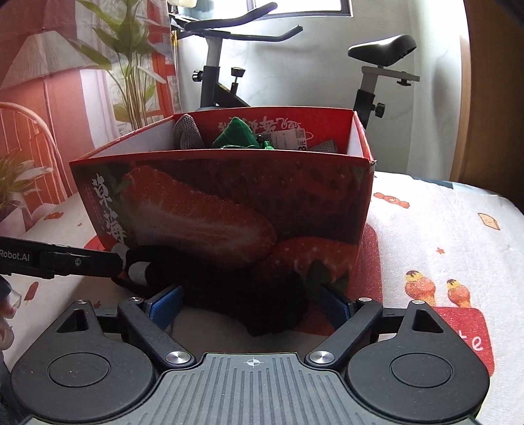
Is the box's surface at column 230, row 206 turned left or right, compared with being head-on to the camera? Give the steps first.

Normal (right, down, forward): [-0.31, 0.50, -0.81]
Result: left

